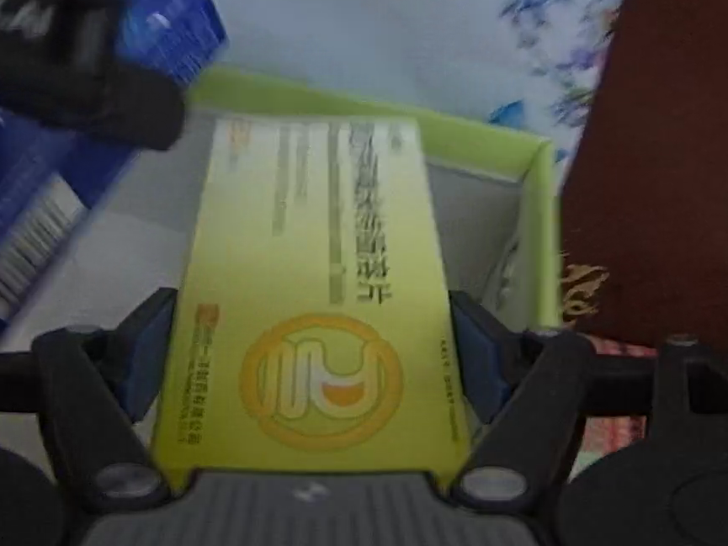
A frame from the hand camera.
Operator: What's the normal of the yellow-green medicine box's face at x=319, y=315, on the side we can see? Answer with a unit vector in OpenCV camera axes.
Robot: (0.07, -0.58, -0.81)
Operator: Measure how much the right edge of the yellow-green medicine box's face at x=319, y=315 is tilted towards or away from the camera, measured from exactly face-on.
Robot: away by 1°
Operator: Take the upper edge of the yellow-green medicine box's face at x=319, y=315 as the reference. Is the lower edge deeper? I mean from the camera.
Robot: no
